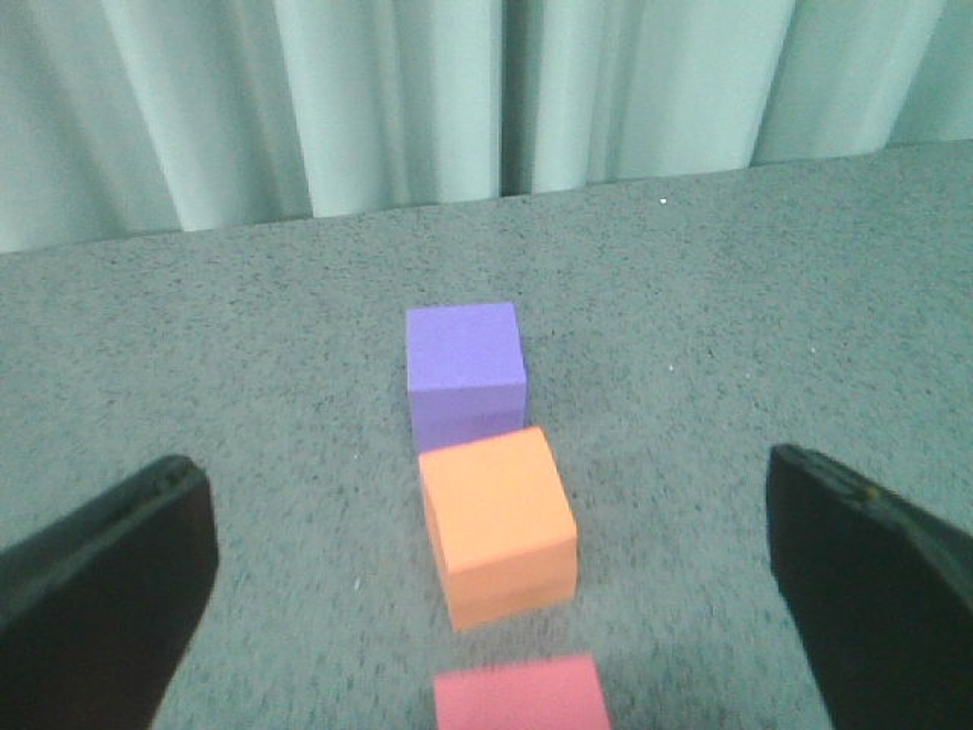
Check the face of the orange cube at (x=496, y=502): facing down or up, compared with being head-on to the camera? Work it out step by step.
Normal (right, down, forward): [-0.02, -0.67, -0.74]
Result: Up.
